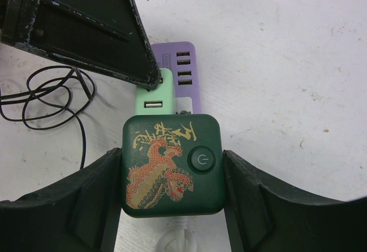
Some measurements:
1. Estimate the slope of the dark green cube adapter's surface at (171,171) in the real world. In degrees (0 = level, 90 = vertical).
4 degrees
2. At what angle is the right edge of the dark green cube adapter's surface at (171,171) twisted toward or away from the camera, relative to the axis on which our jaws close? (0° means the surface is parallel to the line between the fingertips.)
1 degree away from the camera
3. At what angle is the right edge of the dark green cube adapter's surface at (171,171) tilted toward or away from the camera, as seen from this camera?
0 degrees
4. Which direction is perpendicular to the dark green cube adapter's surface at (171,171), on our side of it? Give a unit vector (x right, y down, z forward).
x=0.05, y=-0.32, z=-0.94
